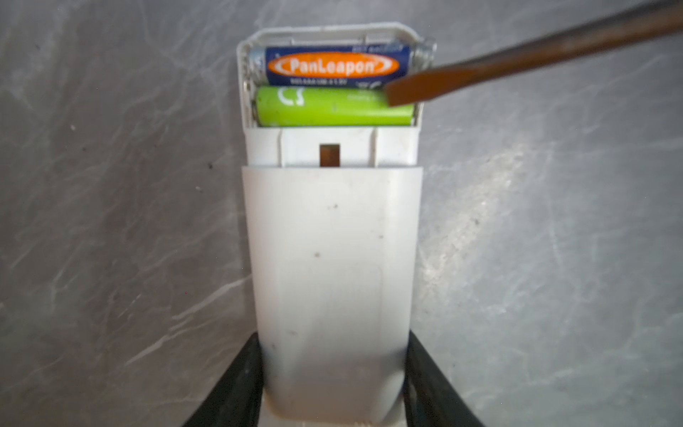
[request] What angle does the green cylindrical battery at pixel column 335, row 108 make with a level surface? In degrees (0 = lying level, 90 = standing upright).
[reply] 4°
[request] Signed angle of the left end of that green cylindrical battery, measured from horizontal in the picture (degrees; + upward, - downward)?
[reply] 2
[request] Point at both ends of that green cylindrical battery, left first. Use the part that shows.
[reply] column 255, row 105 and column 413, row 111
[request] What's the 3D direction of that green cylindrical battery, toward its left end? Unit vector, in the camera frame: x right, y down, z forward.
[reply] x=-1.00, y=-0.04, z=-0.01
